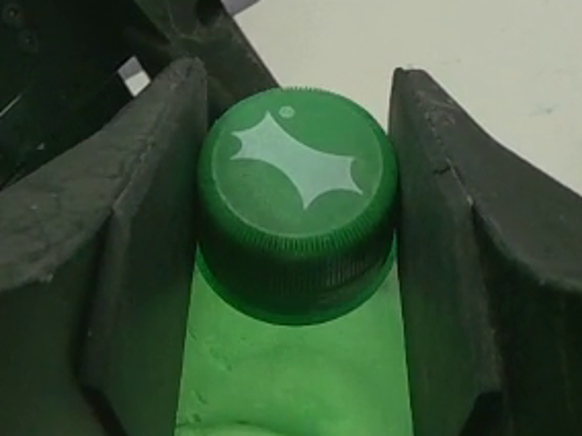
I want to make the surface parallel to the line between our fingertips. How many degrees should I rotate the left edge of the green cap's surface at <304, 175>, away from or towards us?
Turn it away from us by 2°.
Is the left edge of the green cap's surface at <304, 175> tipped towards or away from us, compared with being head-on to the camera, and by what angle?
Towards by 2°.
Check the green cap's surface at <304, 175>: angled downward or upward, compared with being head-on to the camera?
Up.
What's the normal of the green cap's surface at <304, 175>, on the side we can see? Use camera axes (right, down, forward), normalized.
[0.02, -0.51, -0.86]
